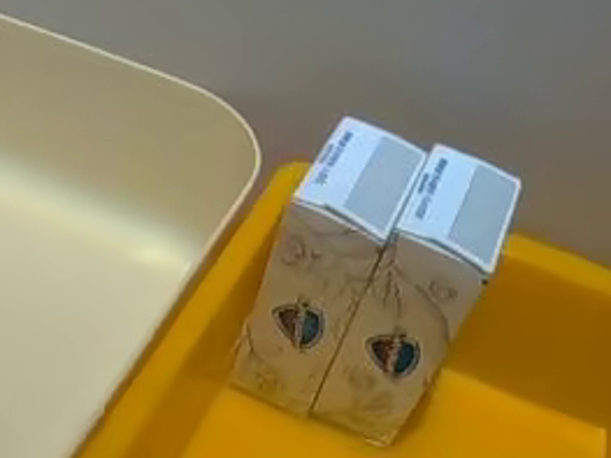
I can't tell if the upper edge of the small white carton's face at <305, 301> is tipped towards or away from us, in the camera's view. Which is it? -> towards
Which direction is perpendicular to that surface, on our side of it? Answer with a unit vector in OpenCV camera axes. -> [-0.32, 0.52, -0.79]
